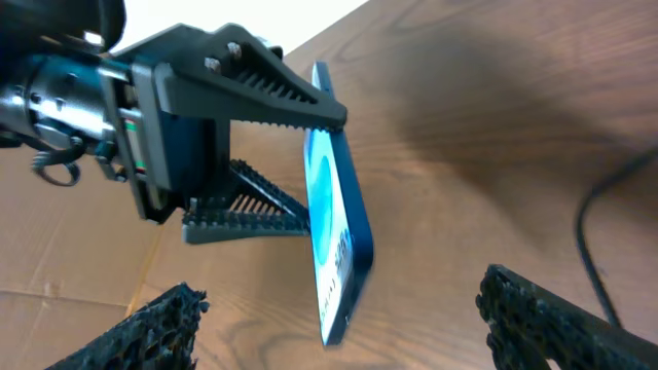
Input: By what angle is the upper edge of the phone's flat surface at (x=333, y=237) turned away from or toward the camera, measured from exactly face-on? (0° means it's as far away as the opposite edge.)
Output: away from the camera by 3°
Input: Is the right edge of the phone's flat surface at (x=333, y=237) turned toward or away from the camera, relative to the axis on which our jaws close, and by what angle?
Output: toward the camera by 79°
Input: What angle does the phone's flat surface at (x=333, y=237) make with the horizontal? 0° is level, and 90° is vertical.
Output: 35°
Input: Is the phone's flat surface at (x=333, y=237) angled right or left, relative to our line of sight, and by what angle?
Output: left by 78°
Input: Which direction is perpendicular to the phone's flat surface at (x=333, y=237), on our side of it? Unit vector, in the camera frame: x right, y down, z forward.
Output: [-0.98, -0.04, -0.20]
